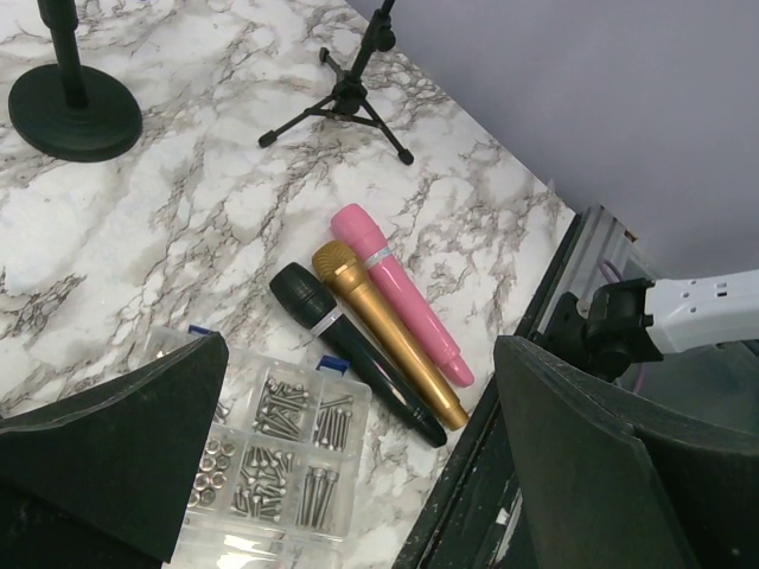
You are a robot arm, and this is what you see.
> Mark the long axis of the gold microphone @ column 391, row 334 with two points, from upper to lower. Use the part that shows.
column 320, row 247 and column 465, row 424
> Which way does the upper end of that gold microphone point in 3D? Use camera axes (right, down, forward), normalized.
[-0.63, -0.77, -0.03]
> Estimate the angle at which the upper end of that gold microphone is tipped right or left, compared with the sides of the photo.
39 deg left
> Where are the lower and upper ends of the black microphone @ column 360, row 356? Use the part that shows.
column 444, row 443 and column 280, row 271
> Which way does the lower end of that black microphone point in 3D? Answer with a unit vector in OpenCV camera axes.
[0.67, 0.73, 0.10]
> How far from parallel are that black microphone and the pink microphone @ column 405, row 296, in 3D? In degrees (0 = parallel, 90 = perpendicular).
10 deg
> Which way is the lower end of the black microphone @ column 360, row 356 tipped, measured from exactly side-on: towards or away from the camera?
away
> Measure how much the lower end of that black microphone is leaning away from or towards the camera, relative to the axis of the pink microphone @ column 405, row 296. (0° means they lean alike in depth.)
5 deg away
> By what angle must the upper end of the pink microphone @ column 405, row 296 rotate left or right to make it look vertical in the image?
turn it 35 deg right
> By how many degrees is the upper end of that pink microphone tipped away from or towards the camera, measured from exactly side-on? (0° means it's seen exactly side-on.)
3 deg towards
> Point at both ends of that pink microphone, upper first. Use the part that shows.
column 343, row 208 and column 467, row 386
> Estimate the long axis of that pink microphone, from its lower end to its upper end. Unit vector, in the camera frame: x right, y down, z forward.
[-0.57, -0.82, 0.01]
